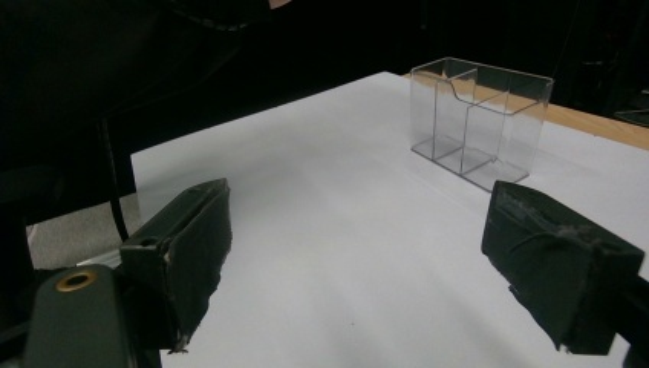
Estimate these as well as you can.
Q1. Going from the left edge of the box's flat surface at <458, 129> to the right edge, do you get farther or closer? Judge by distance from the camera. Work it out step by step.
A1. Normal (right, down, forward): [-0.86, 0.39, -0.32]
Result: closer

